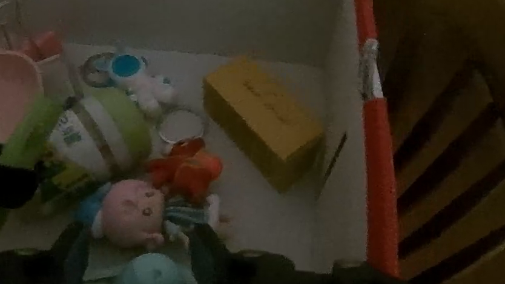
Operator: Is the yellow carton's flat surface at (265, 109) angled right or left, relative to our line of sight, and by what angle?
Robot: right by 6°
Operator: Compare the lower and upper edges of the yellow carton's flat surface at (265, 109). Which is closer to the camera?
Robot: lower
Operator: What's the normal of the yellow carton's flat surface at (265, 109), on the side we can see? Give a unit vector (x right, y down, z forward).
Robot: [0.06, -0.55, -0.83]
